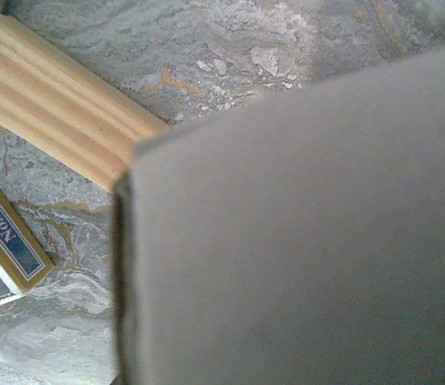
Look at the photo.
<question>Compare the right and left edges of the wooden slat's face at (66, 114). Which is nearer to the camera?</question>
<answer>the right edge</answer>
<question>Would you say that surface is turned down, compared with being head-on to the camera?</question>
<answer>yes</answer>
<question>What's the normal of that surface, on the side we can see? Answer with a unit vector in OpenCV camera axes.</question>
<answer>[-0.10, 0.34, -0.94]</answer>
